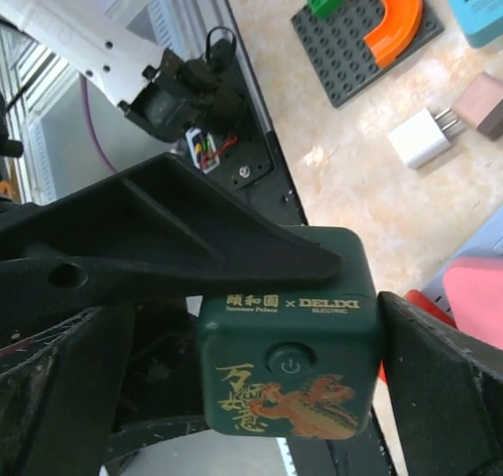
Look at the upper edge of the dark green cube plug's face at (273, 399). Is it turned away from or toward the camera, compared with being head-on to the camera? Toward
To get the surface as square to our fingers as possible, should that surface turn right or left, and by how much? Turn it 3 degrees right
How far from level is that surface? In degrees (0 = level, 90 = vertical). 45 degrees
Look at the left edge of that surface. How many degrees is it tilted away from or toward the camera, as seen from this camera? 2 degrees away
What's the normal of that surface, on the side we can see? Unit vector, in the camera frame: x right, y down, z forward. x=-0.07, y=0.54, z=-0.84
